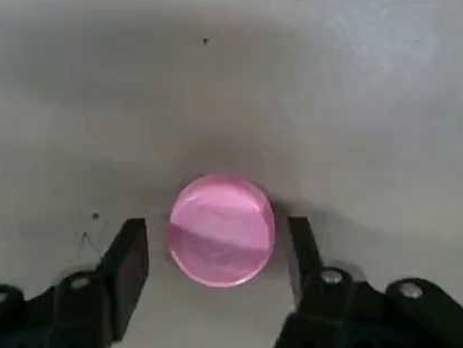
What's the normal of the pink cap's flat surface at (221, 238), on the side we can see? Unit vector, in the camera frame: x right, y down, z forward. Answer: [-0.11, 0.25, -0.96]
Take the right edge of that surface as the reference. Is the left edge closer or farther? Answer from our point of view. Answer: Farther
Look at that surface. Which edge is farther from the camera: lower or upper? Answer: Lower
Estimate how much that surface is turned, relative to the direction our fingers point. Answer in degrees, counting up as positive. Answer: 4
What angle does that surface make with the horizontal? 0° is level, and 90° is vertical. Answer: 3 degrees
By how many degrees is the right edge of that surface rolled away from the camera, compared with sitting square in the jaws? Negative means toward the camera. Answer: -5
